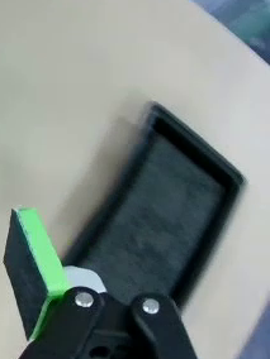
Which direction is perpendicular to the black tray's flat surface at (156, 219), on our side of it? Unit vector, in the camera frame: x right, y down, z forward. [0.41, -0.13, -0.90]
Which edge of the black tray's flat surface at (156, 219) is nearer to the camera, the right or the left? the left edge
